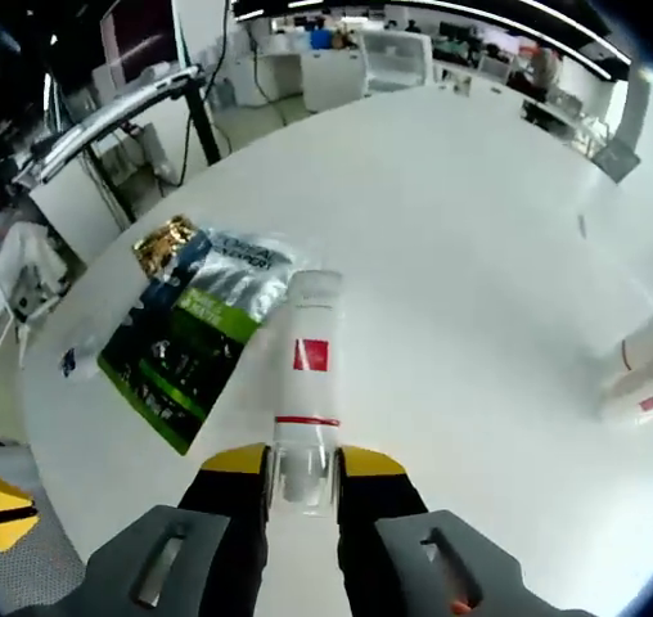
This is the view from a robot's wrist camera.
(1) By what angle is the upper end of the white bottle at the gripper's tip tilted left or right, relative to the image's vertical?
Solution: right by 3°
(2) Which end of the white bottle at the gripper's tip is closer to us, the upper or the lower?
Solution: lower
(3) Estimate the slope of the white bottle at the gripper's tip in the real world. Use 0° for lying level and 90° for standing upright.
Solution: 3°
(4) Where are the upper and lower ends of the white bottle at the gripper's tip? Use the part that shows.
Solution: (314, 270) and (300, 513)
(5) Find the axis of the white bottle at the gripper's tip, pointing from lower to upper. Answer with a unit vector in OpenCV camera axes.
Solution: (0.01, -0.82, 0.57)
